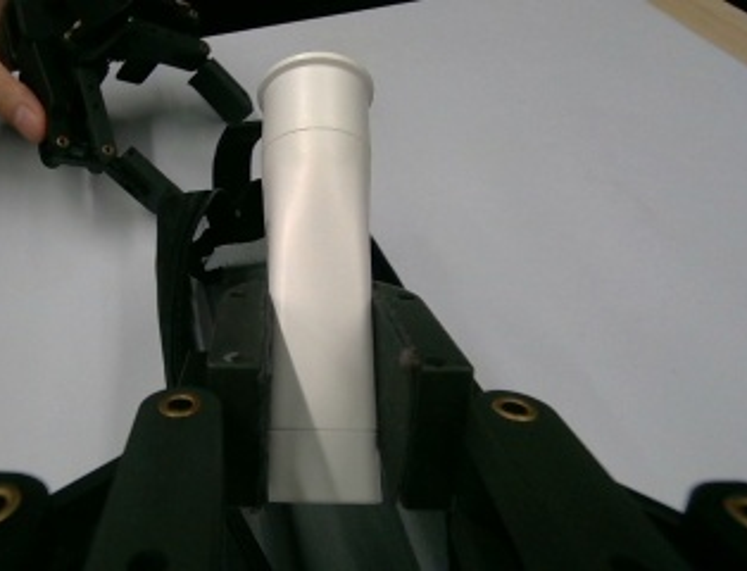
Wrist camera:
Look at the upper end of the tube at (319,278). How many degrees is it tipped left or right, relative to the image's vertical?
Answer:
Left by 2 deg.
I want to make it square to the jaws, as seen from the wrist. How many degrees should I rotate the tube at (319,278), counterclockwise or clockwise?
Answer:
Turn it clockwise by 1 deg.
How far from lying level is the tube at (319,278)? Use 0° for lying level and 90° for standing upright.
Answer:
22 deg.
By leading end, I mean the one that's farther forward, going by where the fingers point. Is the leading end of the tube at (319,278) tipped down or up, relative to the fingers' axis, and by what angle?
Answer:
Up by 57 deg.
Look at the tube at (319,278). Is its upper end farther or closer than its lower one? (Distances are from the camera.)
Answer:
Farther.
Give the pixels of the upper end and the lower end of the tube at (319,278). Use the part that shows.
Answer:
(309,53) and (328,502)
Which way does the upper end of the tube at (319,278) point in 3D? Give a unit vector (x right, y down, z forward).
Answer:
[-0.07, -0.97, 0.25]
